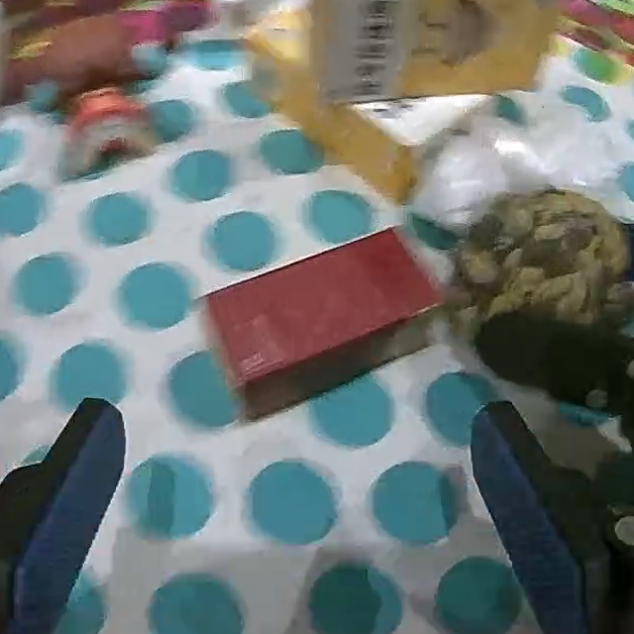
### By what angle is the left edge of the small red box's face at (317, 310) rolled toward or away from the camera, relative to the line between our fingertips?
3 deg toward the camera

